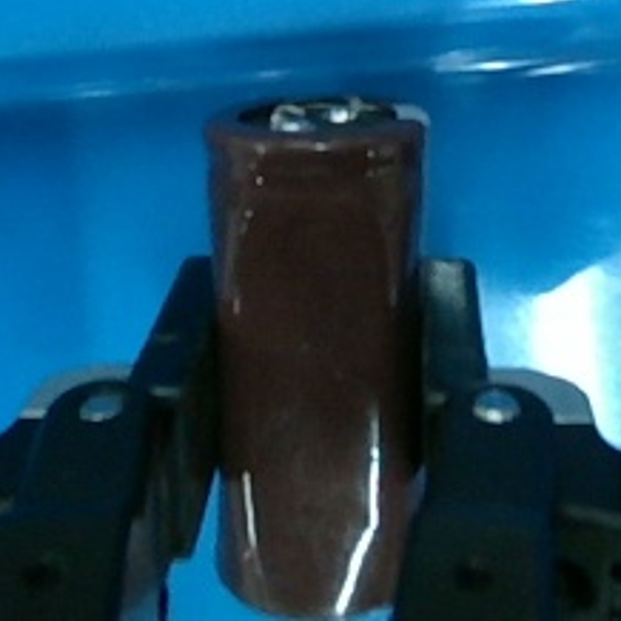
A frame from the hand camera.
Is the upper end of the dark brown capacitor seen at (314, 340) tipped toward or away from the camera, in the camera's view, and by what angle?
Toward the camera by 21°
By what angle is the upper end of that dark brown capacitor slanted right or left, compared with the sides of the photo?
Left by 3°
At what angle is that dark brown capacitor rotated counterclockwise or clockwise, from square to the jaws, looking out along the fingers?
Counterclockwise by 1°
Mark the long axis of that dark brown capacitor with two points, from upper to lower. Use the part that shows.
(303, 99) and (327, 616)
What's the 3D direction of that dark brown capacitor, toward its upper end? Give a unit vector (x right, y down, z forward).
x=-0.05, y=-0.94, z=-0.32
